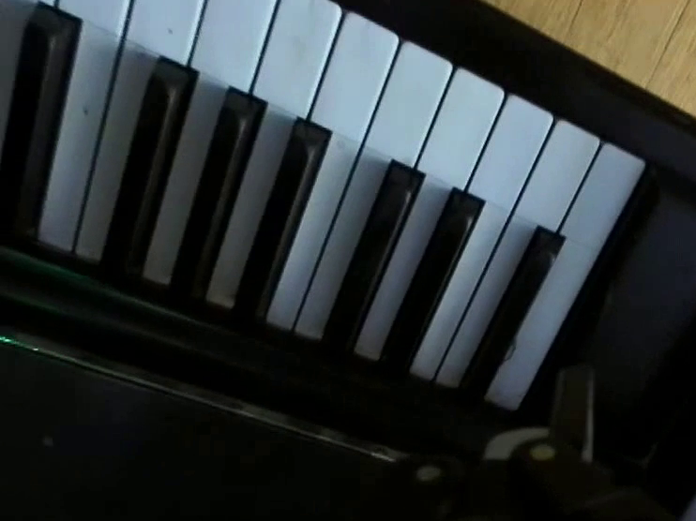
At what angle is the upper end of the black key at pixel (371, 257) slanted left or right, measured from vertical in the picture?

22° right

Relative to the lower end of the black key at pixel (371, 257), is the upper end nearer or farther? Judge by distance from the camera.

nearer

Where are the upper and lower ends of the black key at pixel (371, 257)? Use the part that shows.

(408, 166) and (333, 349)

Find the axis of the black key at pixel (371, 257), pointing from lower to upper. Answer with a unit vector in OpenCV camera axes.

x=0.33, y=-0.85, z=-0.41

